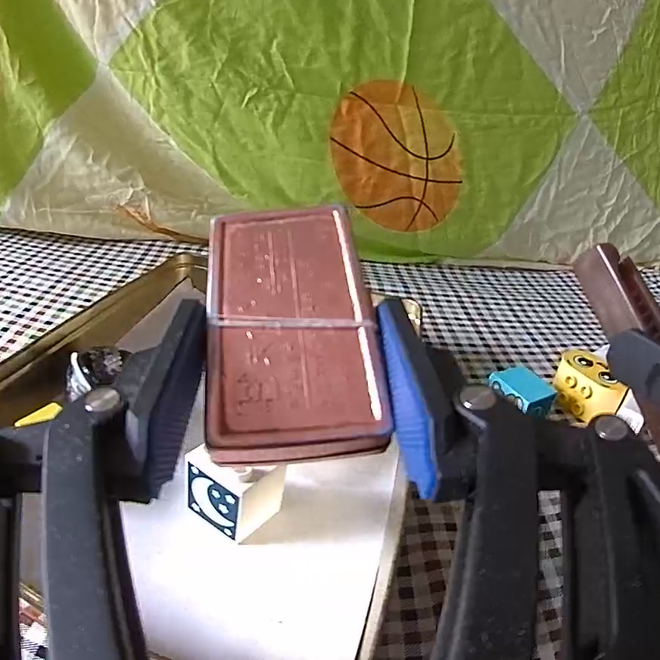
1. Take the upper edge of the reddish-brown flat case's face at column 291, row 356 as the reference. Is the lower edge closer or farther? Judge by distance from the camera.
closer
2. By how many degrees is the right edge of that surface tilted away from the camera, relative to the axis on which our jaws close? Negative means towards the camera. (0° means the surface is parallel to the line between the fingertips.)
-3
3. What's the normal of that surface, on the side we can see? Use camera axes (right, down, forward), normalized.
(0.04, -0.48, -0.88)
